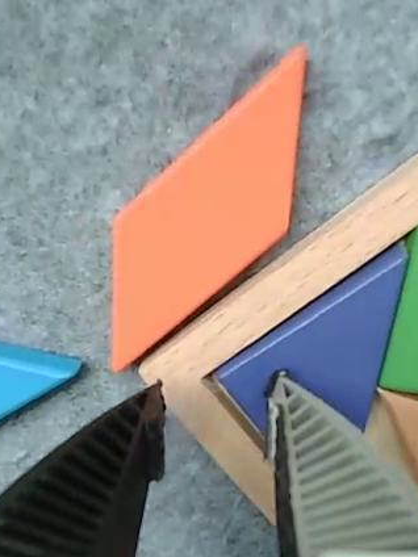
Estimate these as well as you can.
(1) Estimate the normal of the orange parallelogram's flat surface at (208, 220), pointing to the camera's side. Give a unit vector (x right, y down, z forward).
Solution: [-0.03, 0.26, -0.97]
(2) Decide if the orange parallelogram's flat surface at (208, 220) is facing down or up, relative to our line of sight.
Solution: down
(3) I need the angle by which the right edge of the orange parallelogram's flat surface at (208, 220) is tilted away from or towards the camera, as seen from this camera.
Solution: 2 degrees towards
